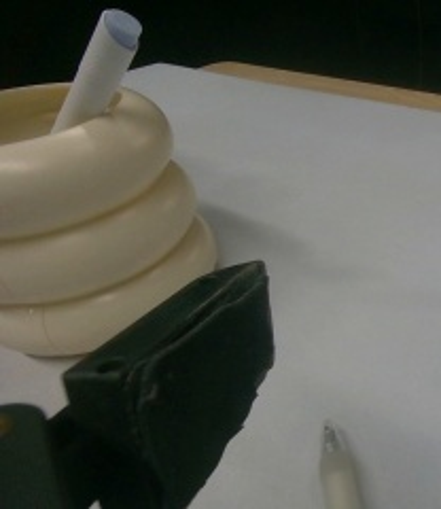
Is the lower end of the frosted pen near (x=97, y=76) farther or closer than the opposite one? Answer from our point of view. Farther
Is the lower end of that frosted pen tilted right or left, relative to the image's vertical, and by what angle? Left by 28 degrees
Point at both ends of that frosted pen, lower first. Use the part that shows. (x=65, y=137) and (x=129, y=15)
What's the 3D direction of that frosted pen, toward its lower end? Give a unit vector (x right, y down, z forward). (-0.44, 0.53, 0.72)
